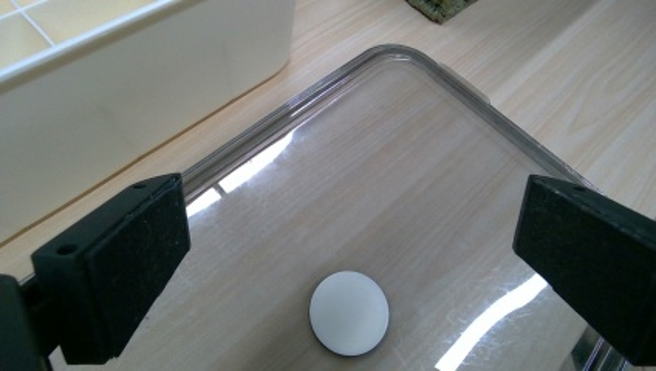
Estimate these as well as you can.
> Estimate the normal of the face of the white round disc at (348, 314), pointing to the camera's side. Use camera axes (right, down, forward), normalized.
[0.11, -0.41, -0.91]
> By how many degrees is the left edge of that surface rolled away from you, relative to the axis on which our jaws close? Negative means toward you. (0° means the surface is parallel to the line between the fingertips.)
-6
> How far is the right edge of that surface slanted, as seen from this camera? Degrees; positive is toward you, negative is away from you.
-10
